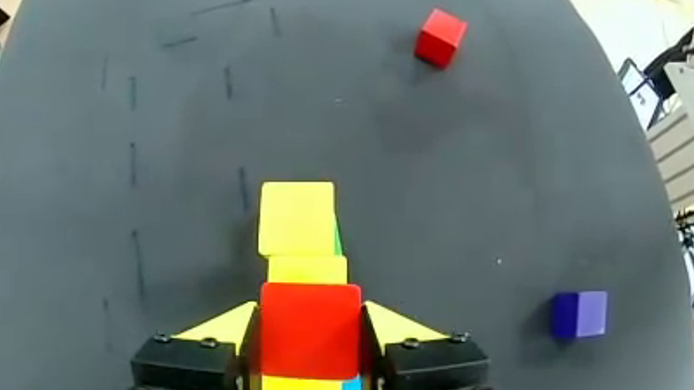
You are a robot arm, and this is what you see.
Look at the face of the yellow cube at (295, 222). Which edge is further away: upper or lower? upper
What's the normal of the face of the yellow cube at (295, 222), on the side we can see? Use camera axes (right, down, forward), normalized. x=0.08, y=-0.28, z=-0.96
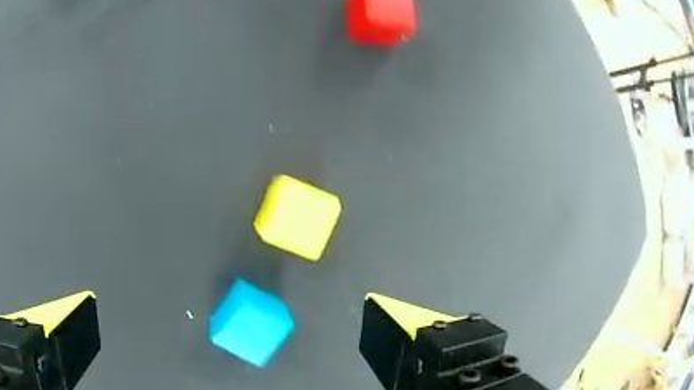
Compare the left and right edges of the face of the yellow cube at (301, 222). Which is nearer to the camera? left
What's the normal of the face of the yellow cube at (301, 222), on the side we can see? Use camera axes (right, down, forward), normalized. x=0.34, y=0.02, z=-0.94
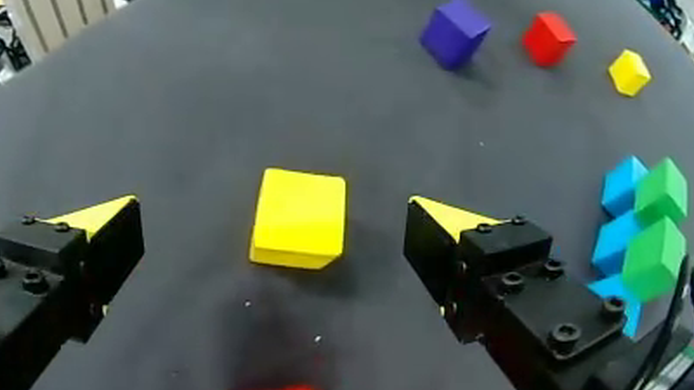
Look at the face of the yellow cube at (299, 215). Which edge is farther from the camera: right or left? right
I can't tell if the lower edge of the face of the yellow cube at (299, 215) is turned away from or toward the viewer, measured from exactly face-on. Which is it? toward
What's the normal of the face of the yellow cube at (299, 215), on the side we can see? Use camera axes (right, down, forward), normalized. x=0.27, y=-0.36, z=-0.89
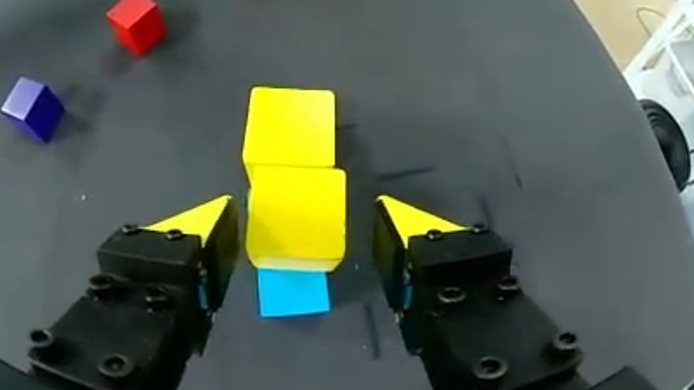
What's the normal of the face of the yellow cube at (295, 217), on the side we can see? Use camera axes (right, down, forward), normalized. x=0.06, y=-0.14, z=-0.99
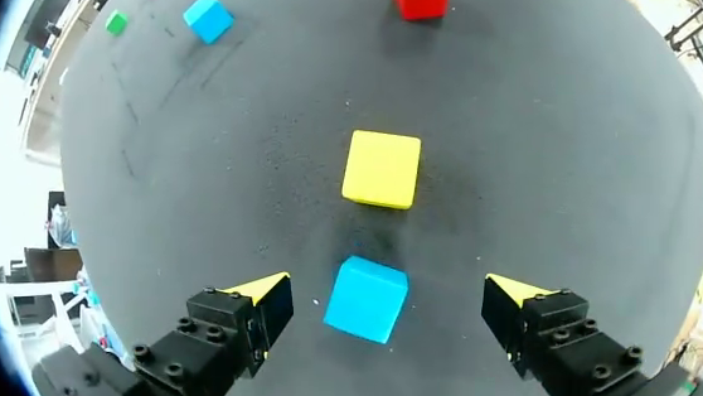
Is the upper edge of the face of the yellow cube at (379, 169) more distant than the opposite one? yes
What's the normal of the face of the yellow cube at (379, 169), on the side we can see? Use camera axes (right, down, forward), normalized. x=-0.19, y=-0.10, z=-0.98
